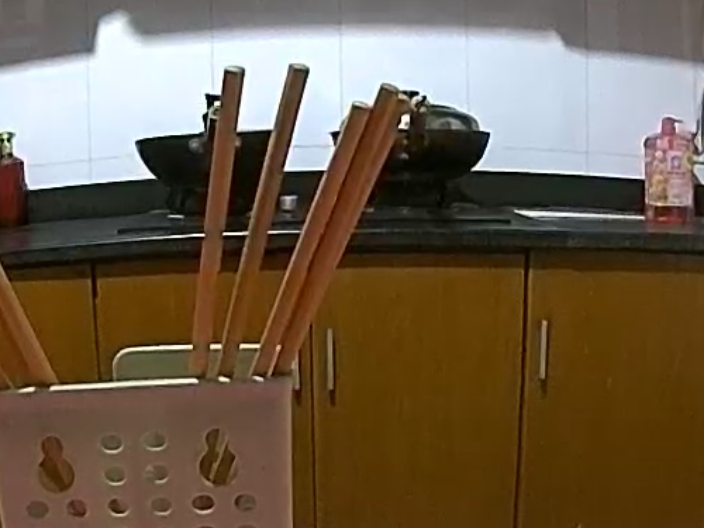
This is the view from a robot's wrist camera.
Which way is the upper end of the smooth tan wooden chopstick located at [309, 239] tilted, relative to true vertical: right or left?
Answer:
right
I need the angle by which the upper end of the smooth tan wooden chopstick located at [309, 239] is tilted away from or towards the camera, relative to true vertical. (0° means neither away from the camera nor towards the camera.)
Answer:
20° towards
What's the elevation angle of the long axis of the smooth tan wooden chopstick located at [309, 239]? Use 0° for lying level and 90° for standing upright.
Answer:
63°
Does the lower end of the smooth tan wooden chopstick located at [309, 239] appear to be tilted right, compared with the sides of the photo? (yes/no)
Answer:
no
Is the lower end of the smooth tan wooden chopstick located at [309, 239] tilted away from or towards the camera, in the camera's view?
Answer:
away
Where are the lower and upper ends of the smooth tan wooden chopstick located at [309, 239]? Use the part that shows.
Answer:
[258, 376] and [363, 105]
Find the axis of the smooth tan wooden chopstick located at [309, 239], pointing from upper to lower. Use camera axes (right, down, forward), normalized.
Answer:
[-0.35, 0.85, 0.39]
